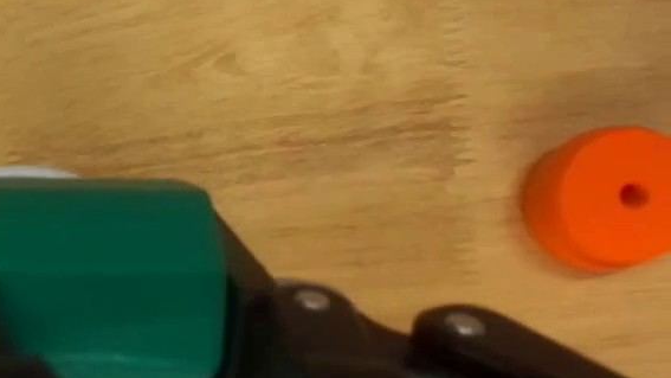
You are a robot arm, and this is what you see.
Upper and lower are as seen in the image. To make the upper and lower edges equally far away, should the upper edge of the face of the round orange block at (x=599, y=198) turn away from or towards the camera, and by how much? turn it away from the camera by 3°
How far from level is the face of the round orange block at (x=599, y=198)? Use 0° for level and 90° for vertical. 1°
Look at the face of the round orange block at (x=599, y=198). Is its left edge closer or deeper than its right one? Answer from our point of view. closer
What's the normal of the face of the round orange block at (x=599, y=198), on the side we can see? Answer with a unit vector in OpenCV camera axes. [0.33, 0.04, -0.94]
